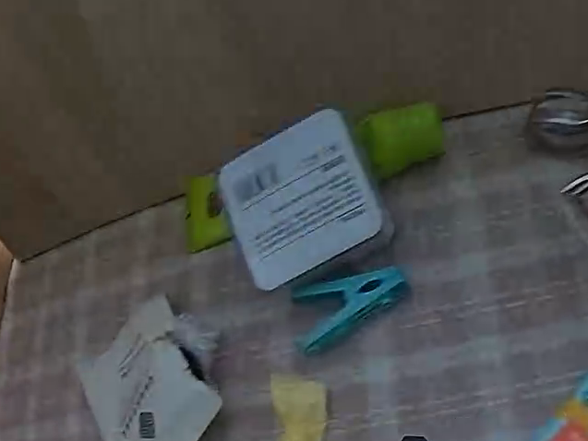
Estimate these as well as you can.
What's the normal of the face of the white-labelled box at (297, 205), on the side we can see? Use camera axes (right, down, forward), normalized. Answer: [-0.35, -0.19, -0.92]
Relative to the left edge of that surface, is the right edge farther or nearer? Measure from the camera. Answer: Nearer
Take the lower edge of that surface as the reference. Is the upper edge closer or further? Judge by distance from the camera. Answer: Further
